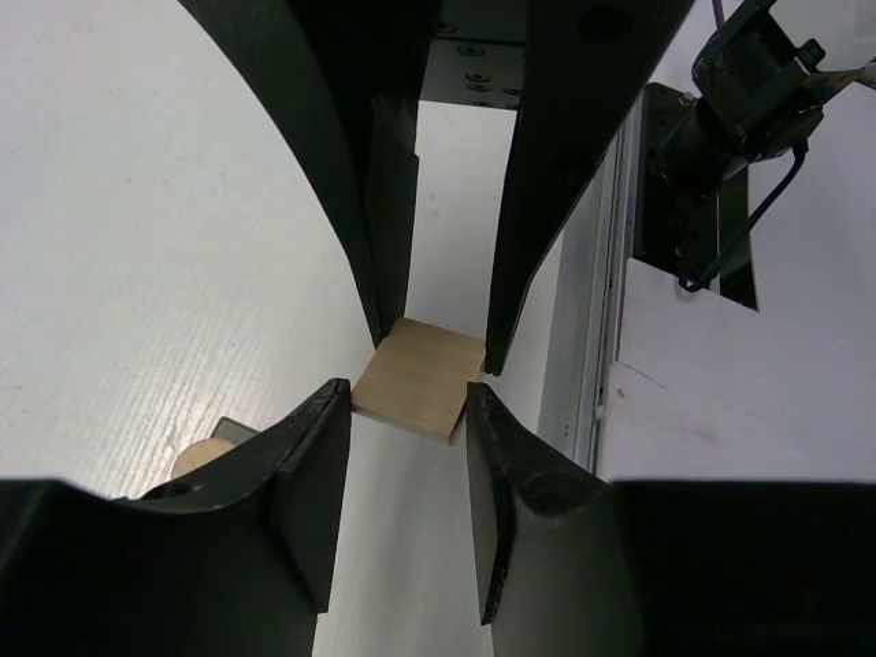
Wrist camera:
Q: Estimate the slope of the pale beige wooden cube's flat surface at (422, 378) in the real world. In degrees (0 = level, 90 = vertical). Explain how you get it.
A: Normal (right, down, forward): x=-0.01, y=-0.61, z=-0.80
Up: x=0.25, y=-0.38, z=-0.89
Result: 21 deg
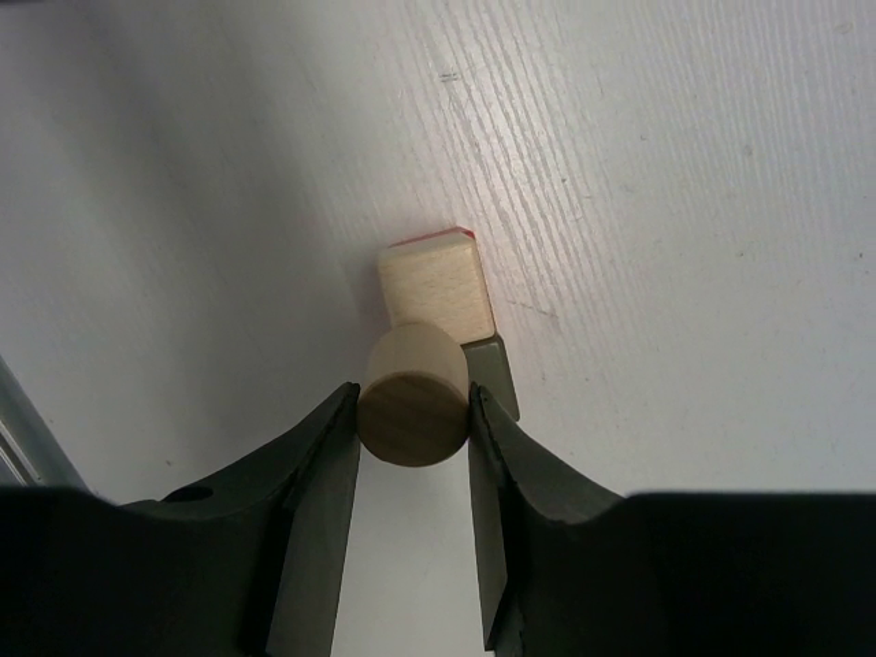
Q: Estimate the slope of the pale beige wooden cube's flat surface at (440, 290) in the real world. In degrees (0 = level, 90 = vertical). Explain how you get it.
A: Normal (right, down, forward): x=0.10, y=0.23, z=-0.97
Up: x=0.08, y=0.24, z=-0.97
Result: 2 deg
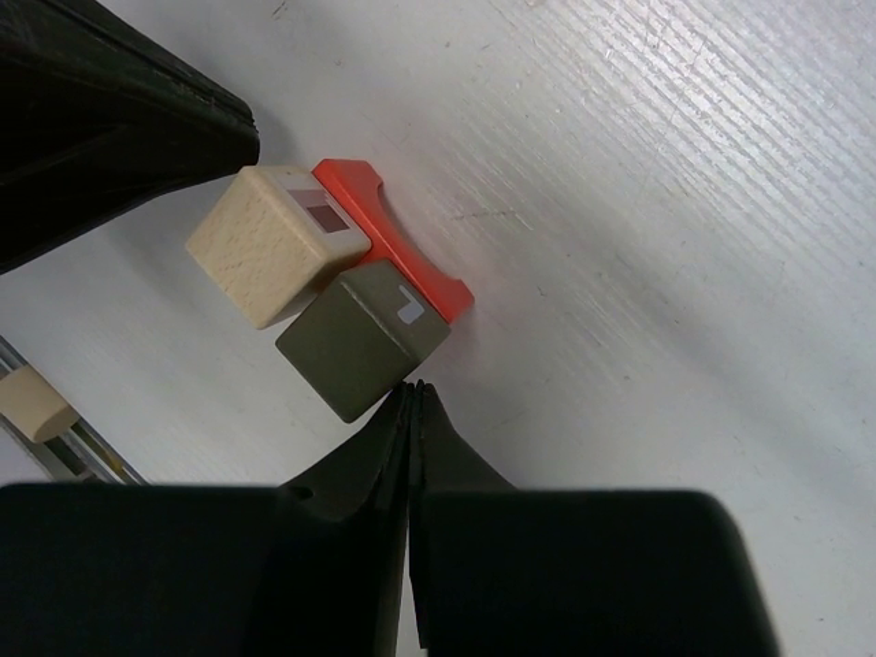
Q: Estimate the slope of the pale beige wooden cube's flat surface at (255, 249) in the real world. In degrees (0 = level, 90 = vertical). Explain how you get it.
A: Normal (right, down, forward): x=-0.26, y=0.26, z=-0.93
Up: x=-0.29, y=0.27, z=-0.92
Result: 2 deg
